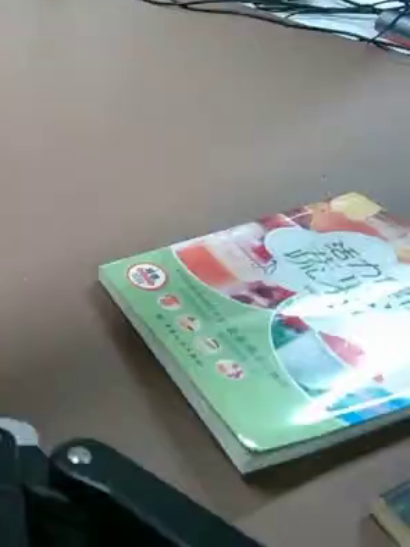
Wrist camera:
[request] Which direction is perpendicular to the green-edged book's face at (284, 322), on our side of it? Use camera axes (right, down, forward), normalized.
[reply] (0.17, -0.75, -0.64)
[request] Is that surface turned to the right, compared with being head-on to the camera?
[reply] yes
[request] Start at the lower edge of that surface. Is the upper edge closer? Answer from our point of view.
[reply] no
